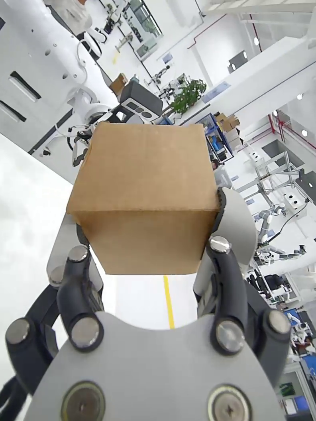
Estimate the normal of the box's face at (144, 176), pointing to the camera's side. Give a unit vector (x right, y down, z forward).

[0.02, -0.56, -0.83]

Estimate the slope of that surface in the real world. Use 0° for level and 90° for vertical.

54°

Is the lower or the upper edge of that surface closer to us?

lower

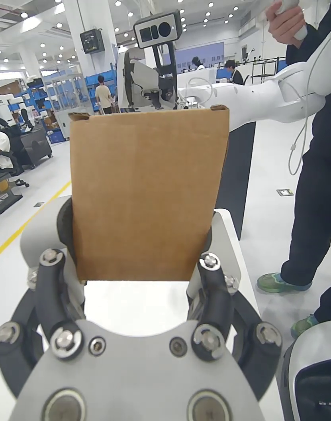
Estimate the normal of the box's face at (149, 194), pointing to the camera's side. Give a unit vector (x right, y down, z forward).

[0.17, 0.15, -0.97]

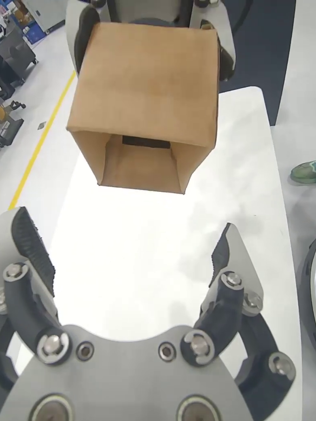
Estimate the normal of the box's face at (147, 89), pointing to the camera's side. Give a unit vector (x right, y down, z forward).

[0.13, -0.24, -0.96]

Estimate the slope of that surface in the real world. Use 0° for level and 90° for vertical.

28°

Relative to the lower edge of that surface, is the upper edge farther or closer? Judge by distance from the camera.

farther

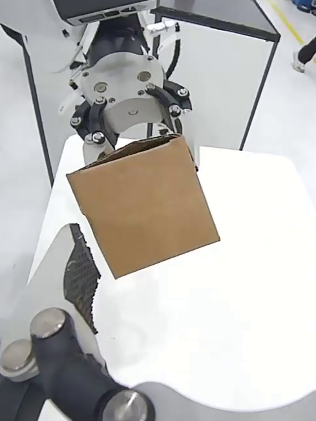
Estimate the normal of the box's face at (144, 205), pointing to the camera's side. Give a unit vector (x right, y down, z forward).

[-0.03, 0.26, -0.96]

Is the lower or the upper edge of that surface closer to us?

upper

